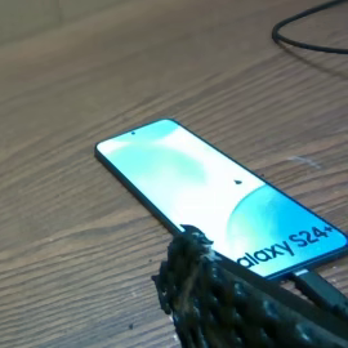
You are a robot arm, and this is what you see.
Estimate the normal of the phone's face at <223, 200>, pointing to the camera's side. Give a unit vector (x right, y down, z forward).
x=0.00, y=-0.75, z=-0.66

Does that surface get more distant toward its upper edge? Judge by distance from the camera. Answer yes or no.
yes

